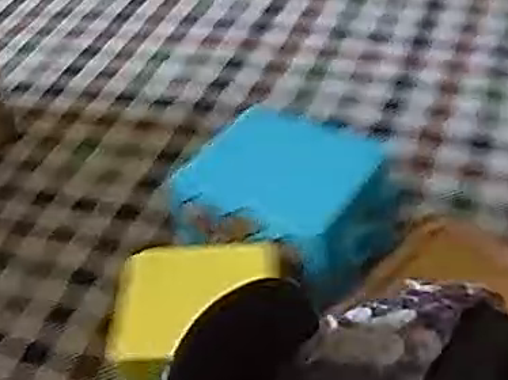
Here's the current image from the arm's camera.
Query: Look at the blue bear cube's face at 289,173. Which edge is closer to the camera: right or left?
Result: right
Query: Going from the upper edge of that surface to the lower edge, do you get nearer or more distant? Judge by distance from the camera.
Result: nearer
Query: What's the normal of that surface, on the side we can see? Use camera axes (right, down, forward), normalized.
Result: x=-0.16, y=-0.74, z=-0.65
